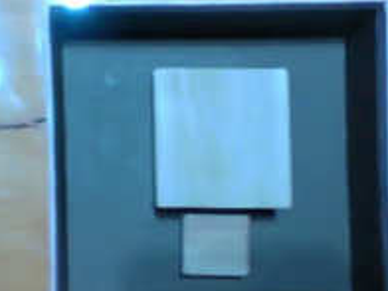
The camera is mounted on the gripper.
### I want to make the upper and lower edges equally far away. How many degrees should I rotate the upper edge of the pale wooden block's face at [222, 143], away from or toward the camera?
turn it away from the camera by 2 deg

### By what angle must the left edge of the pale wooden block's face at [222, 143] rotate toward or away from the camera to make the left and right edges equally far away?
turn it away from the camera by 3 deg

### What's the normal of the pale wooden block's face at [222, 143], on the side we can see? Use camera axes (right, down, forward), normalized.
[0.02, 0.03, -1.00]

